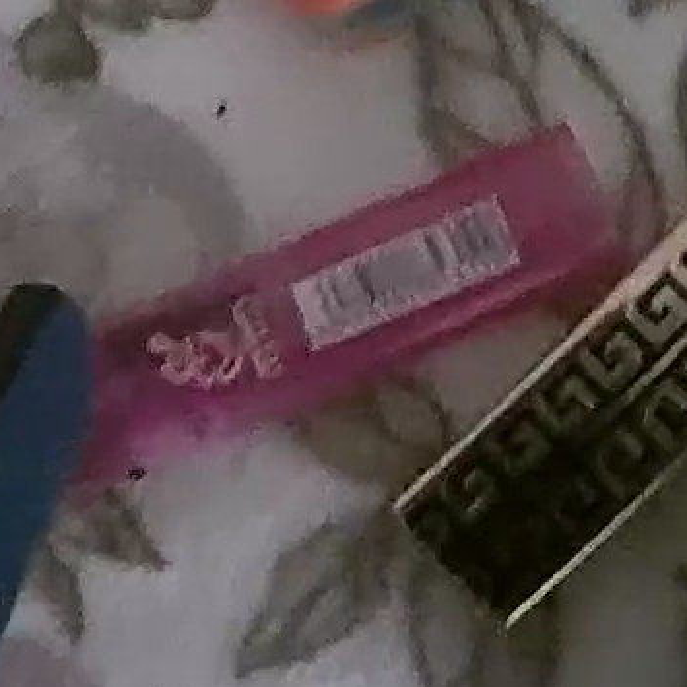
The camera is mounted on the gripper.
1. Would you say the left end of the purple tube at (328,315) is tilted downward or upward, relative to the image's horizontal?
down
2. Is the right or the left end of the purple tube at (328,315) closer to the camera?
right
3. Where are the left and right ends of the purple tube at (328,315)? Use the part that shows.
(53,433) and (600,187)
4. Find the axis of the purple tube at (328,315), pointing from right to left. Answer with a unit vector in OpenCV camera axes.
[-0.90, 0.41, 0.14]
